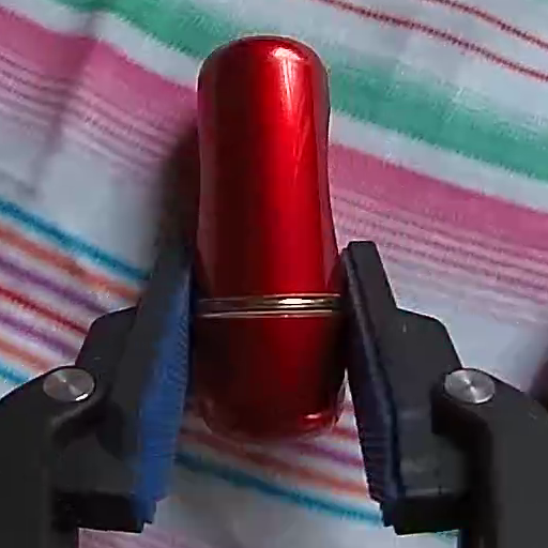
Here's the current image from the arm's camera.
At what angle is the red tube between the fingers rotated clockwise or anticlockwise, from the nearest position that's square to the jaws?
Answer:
4° anticlockwise
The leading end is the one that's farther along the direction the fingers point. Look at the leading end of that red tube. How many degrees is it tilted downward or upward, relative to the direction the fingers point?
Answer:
52° up
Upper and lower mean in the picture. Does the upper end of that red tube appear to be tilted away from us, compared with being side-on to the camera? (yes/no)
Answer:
yes
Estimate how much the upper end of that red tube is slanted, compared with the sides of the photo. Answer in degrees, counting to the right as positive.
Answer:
-3
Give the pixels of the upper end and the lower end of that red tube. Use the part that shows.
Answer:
255,36 and 274,438
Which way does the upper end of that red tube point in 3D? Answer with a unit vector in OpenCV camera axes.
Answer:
[-0.05, -0.99, 0.12]
